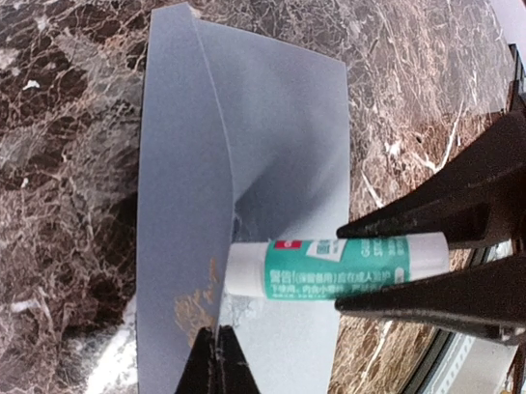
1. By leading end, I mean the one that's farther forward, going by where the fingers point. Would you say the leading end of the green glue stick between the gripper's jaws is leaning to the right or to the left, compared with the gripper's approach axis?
Left
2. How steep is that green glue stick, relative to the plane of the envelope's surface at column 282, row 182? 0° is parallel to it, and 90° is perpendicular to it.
50°
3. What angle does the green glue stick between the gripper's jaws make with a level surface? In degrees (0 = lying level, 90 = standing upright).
50°
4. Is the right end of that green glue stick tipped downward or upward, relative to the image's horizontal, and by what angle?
Up by 4°
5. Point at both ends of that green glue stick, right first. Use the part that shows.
column 448, row 255 and column 225, row 272
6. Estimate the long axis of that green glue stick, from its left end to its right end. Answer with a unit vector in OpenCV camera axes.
x=0.95, y=-0.10, z=-0.30
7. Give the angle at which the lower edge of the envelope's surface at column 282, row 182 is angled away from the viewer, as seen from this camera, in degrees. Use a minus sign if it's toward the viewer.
0
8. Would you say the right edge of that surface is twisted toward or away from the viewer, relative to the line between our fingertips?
Away
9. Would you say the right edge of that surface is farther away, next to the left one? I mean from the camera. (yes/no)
Yes
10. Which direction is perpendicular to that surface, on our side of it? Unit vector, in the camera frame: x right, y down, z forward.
x=0.55, y=0.04, z=-0.83
